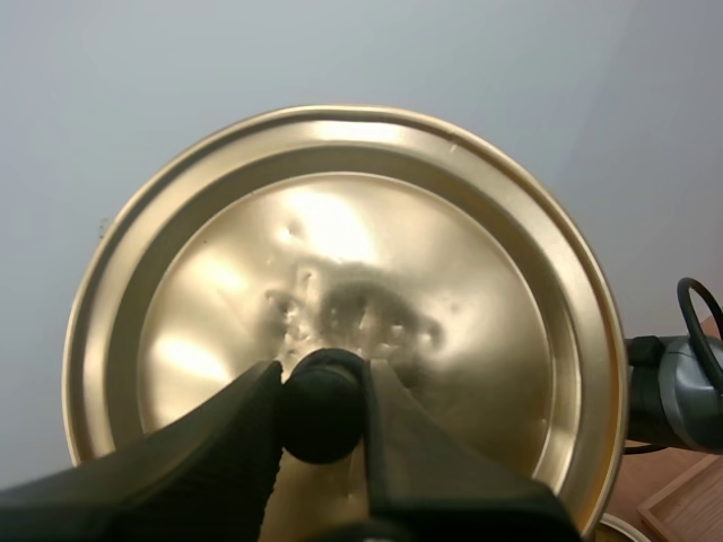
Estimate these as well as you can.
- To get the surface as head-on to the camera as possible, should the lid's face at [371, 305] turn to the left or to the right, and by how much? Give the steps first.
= Normal (right, down, forward): (-0.10, -0.02, -0.99)
Result: turn it right by 4°
